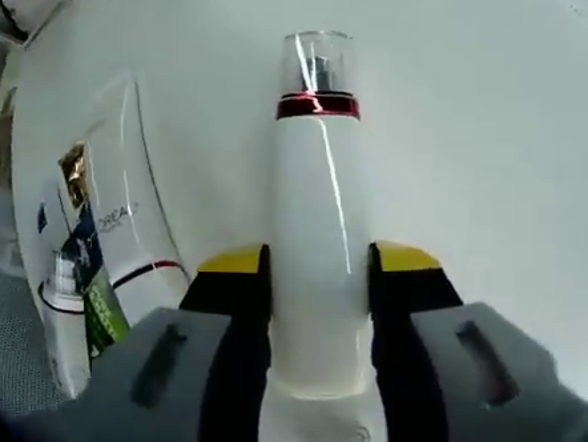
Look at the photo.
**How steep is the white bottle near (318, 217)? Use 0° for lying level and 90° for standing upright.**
3°.

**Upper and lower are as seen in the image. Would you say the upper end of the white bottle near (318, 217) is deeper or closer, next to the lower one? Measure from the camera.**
Deeper.

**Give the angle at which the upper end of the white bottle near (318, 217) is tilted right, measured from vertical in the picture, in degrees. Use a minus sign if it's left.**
-1

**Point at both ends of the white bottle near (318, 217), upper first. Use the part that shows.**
(316, 31) and (322, 398)

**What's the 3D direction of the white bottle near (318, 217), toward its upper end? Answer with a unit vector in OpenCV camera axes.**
(0.01, -0.99, 0.13)

